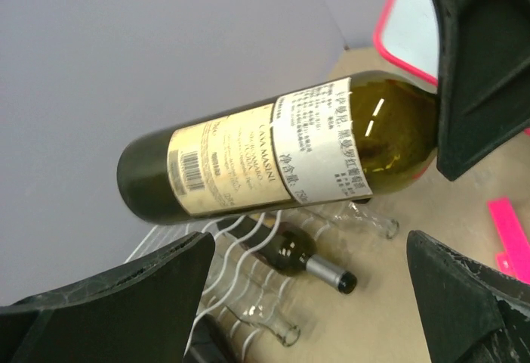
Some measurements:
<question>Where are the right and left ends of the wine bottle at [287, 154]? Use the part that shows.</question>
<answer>[442, 122] and [118, 188]</answer>
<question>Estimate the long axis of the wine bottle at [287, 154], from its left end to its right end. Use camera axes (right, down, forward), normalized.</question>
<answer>[0.87, -0.16, -0.46]</answer>
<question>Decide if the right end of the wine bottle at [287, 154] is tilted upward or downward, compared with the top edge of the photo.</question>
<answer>Up</answer>
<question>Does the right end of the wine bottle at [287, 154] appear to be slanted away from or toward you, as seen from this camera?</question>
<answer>Toward</answer>
